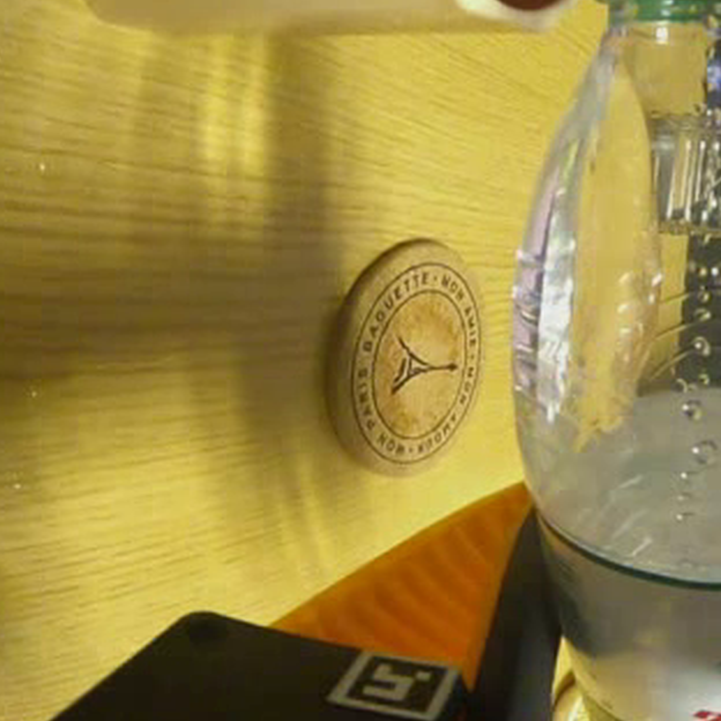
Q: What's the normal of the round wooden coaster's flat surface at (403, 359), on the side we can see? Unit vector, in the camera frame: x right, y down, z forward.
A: (0.76, 0.15, -0.63)
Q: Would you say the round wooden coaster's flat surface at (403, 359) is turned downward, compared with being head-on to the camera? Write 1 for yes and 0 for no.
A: 1
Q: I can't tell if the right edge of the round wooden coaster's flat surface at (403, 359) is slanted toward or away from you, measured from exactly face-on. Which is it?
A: Away from me.
